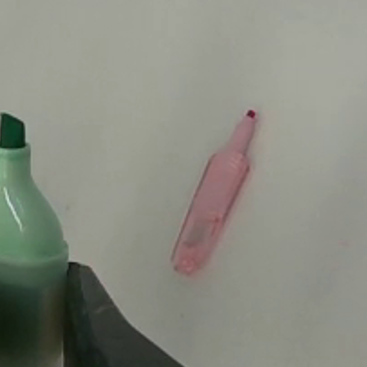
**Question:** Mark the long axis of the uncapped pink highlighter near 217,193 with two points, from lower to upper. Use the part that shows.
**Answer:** 181,273 and 254,111

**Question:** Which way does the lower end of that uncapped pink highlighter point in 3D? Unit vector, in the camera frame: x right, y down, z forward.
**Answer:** [-0.40, 0.90, -0.19]

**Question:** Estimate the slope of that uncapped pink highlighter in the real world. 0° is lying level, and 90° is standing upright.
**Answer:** 1°.

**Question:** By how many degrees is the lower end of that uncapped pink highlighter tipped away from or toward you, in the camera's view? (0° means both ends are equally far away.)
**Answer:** Toward by 11°.

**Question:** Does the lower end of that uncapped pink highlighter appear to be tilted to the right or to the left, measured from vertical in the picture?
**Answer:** Left.

